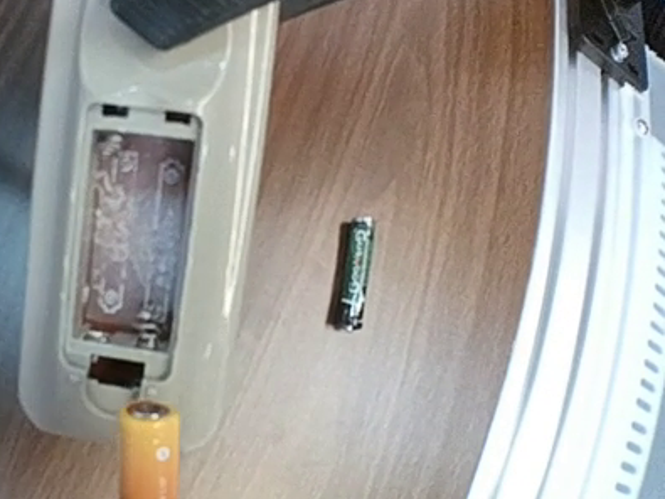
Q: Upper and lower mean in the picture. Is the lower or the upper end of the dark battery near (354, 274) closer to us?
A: lower
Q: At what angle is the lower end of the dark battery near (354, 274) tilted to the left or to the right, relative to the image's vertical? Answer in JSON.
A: {"direction": "left", "degrees": 8}
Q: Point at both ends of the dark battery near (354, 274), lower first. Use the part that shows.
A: (345, 330) and (362, 216)
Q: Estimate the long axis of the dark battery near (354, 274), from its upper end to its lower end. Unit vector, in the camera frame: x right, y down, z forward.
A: [-0.14, 0.96, -0.26]
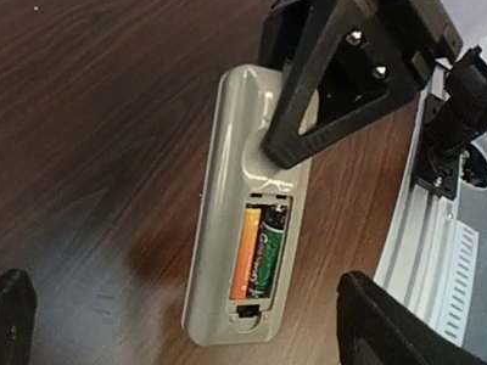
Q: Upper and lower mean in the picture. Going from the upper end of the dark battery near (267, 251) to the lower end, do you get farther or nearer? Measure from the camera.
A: farther
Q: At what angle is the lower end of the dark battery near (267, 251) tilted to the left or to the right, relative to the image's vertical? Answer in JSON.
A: {"direction": "left", "degrees": 12}
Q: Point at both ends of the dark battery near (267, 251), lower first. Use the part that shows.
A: (257, 298) and (277, 204)
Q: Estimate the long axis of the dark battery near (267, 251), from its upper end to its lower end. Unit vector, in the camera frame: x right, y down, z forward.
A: [-0.17, 0.98, 0.10]
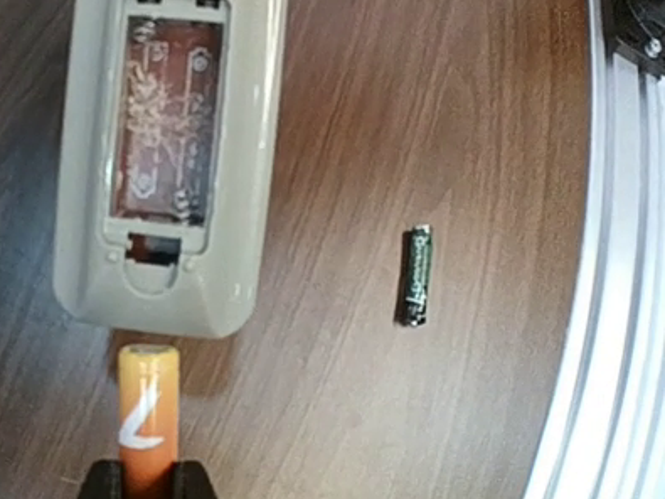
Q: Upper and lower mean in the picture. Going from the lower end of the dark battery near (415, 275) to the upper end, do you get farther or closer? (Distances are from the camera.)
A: farther
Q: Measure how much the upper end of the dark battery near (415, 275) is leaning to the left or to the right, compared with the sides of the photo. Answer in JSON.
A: {"direction": "right", "degrees": 4}
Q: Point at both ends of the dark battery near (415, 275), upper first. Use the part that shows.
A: (418, 224) and (411, 326)
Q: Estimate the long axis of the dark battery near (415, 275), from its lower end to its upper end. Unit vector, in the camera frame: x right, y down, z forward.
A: [0.10, -0.95, 0.29]
